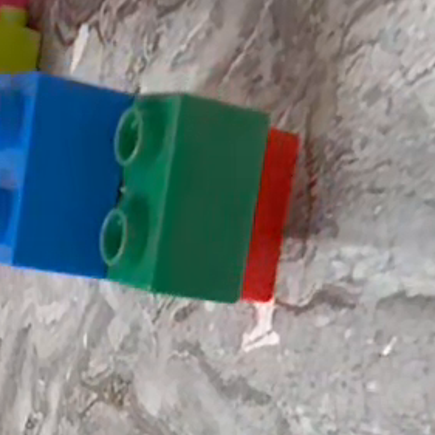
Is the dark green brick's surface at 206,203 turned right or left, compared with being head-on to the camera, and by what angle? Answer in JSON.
{"direction": "right", "degrees": 37}
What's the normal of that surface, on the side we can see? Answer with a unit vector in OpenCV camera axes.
x=0.61, y=0.13, z=-0.78
